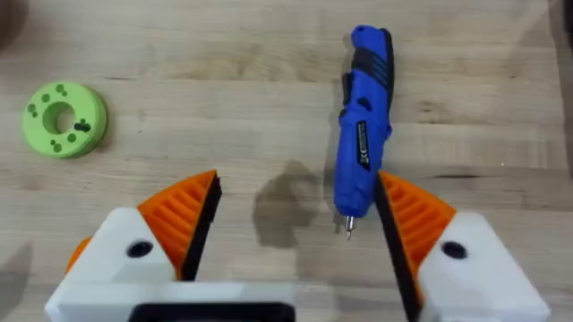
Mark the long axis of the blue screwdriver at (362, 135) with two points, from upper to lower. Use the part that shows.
(378, 26) and (346, 238)
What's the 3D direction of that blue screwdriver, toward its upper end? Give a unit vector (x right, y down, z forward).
x=0.17, y=-0.98, z=0.12
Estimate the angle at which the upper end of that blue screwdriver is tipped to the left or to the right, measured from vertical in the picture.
right by 8°
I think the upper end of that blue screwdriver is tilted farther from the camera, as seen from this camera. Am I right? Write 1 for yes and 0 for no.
1
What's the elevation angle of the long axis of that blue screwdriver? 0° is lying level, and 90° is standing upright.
2°
